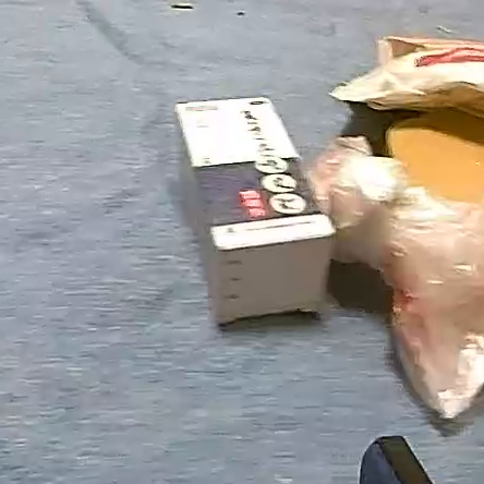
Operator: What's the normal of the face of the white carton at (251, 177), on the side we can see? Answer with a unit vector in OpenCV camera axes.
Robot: [0.05, -0.72, -0.70]
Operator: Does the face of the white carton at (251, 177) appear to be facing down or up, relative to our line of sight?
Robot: up
